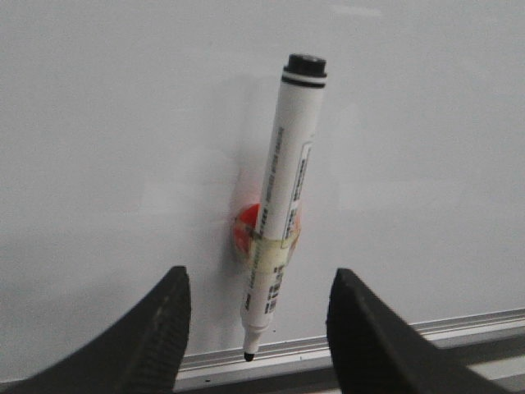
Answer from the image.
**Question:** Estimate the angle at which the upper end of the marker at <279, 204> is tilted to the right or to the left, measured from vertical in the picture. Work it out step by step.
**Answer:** Ends: upper <308, 55>; lower <249, 361>
Result: 11 degrees to the right

